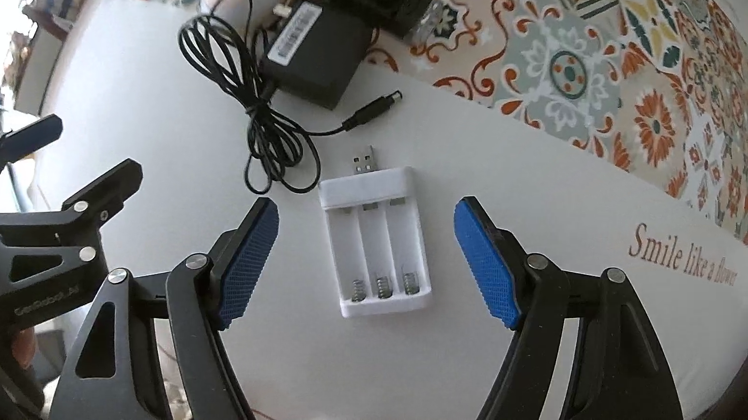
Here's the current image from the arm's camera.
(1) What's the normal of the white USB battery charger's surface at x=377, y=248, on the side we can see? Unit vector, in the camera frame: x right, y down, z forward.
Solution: [-0.09, 0.10, -0.99]
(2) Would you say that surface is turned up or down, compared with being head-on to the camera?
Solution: Down.
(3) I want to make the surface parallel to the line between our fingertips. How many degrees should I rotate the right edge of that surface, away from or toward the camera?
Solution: Turn it 7 deg away from the camera.
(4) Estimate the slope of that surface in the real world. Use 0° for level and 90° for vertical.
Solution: 2 deg.
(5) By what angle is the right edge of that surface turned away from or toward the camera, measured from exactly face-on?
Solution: 5 deg toward.
